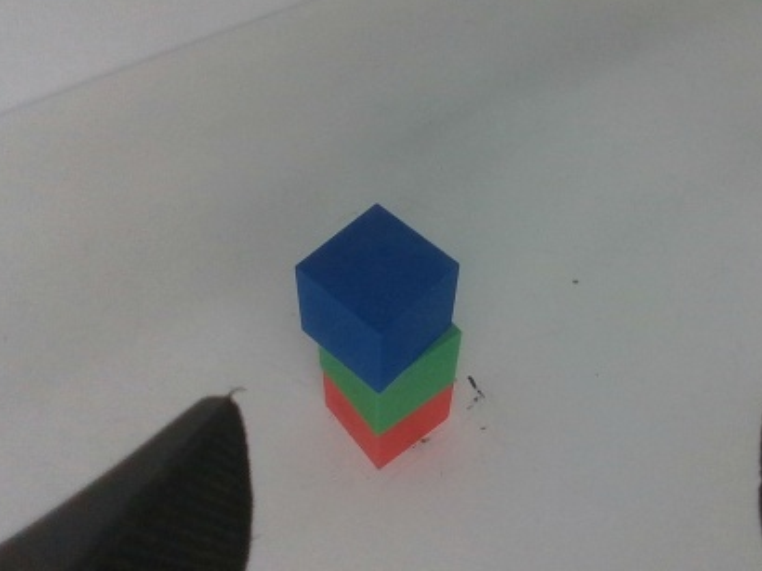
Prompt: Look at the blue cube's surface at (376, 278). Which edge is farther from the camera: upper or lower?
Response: Upper.

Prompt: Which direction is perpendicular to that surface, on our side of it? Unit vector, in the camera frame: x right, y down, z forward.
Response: (-0.02, -0.49, -0.87)

